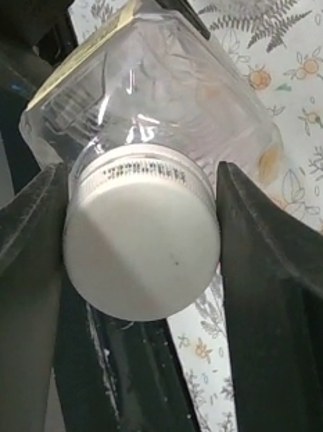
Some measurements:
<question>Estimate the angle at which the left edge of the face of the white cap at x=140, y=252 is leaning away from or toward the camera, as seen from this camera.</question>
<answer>Toward by 2°</answer>
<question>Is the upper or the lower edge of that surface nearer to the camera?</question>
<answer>Upper</answer>
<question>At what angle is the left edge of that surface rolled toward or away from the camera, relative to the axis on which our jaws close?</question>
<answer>Toward by 3°</answer>
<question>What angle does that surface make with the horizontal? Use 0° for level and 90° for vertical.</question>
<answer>49°</answer>
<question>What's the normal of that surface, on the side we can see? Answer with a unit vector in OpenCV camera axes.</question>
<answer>x=0.07, y=0.47, z=-0.88</answer>
